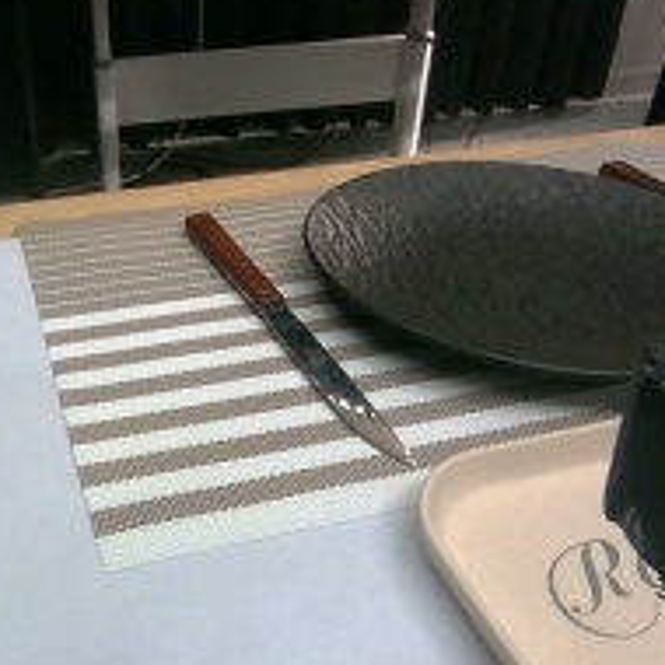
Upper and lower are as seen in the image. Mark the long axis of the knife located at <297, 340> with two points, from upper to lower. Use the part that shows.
<192, 213> and <407, 472>
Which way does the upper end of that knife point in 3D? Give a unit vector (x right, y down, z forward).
x=-0.50, y=-0.56, z=0.66
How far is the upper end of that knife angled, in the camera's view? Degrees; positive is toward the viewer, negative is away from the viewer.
-45
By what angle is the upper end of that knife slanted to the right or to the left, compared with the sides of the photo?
left by 40 degrees
